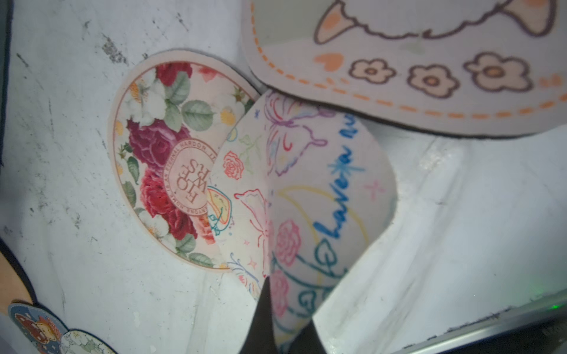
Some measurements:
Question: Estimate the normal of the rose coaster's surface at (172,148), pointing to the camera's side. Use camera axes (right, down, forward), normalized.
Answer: (-0.27, 0.30, -0.91)

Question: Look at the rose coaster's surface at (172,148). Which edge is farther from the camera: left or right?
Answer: The left edge

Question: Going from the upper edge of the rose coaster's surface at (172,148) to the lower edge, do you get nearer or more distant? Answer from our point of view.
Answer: More distant

